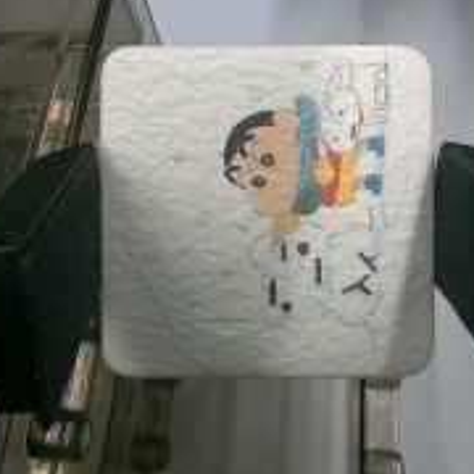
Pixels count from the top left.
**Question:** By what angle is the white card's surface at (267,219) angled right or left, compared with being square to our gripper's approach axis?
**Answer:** 3 degrees left.

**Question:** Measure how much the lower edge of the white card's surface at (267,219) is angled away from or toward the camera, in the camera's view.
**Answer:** 1 degree away from the camera.

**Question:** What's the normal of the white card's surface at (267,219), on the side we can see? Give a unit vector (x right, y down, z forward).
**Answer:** [-0.03, 0.05, -1.00]

